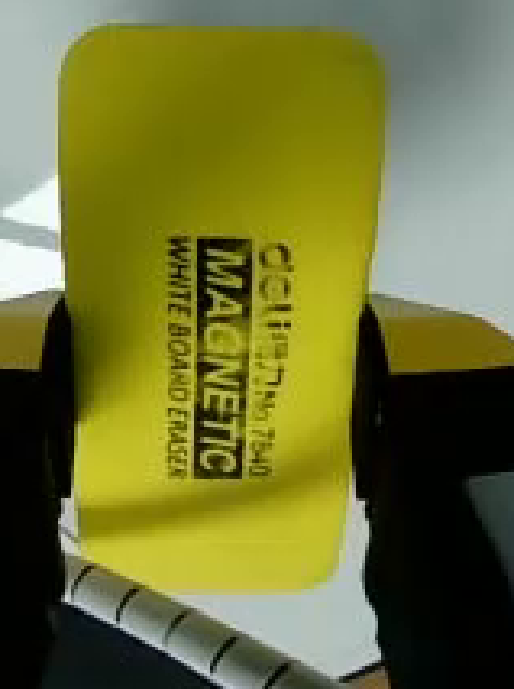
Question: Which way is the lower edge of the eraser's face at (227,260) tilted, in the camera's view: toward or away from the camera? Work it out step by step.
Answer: Normal (right, down, forward): (0.04, 0.42, -0.91)
Result: Away

